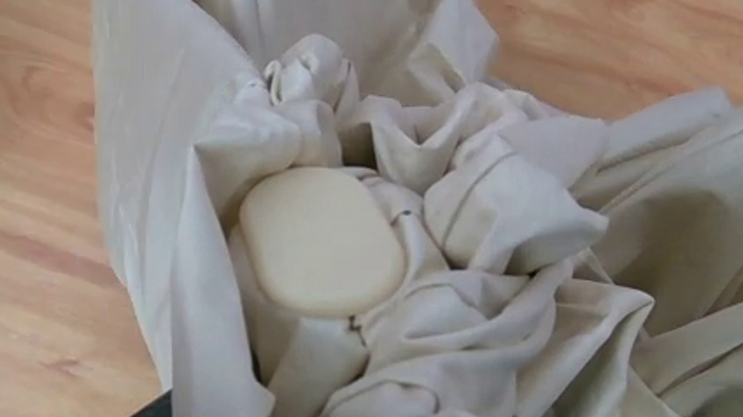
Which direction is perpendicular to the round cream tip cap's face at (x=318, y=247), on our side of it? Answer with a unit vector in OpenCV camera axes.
[-0.03, -0.50, -0.87]
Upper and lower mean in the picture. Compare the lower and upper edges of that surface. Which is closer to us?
Lower
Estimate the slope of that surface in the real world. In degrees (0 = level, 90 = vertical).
28 degrees
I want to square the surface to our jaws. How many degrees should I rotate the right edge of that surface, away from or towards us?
Turn it away from us by 3 degrees
